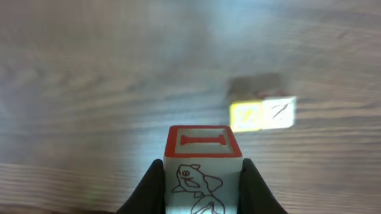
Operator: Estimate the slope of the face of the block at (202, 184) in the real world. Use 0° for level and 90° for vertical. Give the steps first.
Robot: Normal (right, down, forward): x=0.00, y=0.23, z=-0.97
Up: x=-0.05, y=0.34, z=-0.94
Result: 7 degrees
